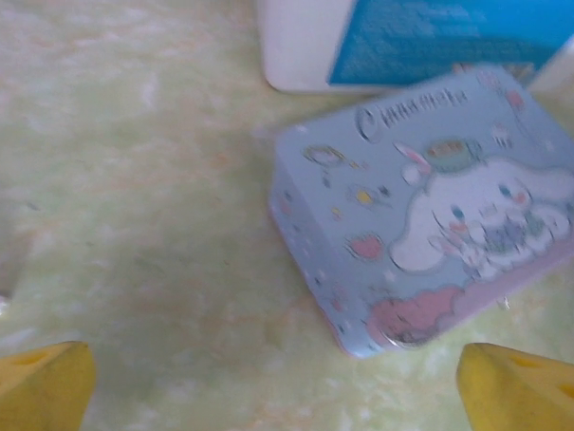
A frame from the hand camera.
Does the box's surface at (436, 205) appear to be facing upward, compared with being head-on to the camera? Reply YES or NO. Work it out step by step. Normal (right, down, forward): (0.14, -0.44, -0.89)
Result: YES
